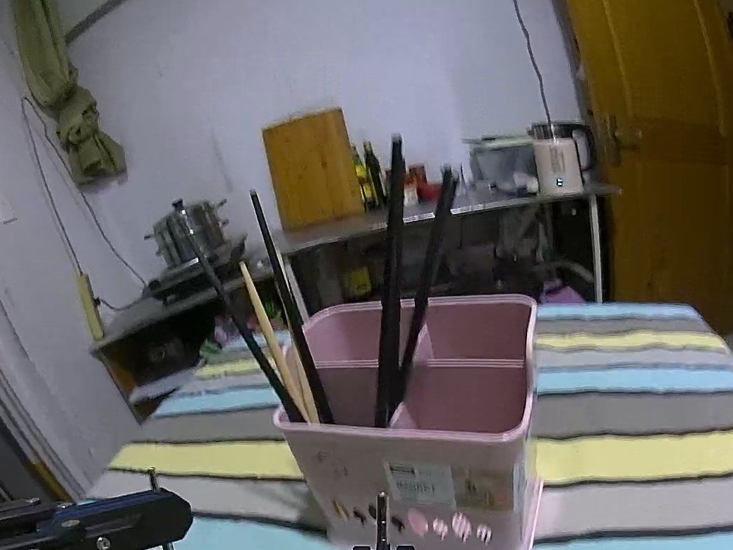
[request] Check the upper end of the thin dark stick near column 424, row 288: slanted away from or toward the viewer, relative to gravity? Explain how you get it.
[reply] Ends: upper column 453, row 169; lower column 395, row 408
Axis, lower to upper (right, down, forward): x=0.18, y=-0.97, z=-0.18
Up: x=-0.27, y=-0.92, z=-0.29
Result: Away from the viewer.
